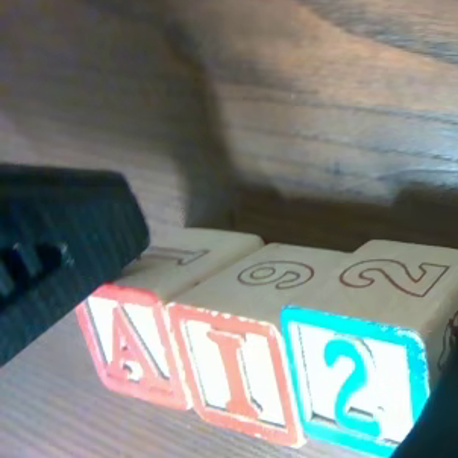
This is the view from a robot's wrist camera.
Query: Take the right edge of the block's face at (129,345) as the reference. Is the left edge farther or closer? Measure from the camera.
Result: Farther.
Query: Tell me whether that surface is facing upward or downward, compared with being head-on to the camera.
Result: Down.
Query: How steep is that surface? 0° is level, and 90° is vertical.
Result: 0°.
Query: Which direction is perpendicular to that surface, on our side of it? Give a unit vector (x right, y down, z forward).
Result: (-0.70, 0.36, -0.62)
